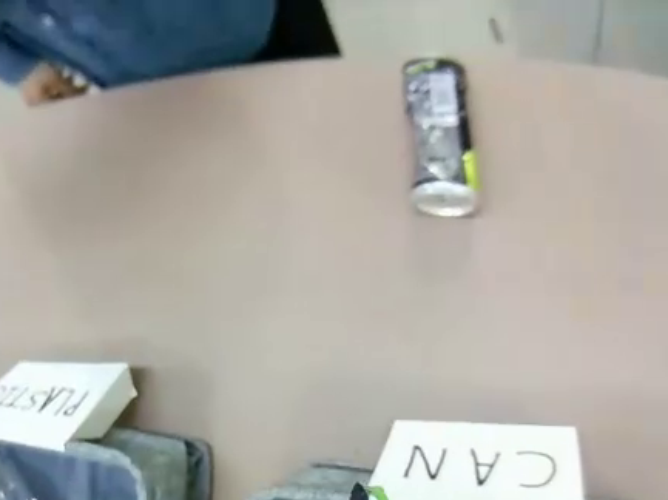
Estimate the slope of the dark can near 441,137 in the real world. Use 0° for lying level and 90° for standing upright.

2°

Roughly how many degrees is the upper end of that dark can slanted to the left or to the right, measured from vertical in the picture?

to the left by 6°

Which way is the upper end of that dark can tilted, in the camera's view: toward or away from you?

away from me

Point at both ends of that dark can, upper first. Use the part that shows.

431,57 and 447,216

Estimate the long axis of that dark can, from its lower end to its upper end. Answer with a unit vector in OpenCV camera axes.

x=0.02, y=-0.97, z=0.24

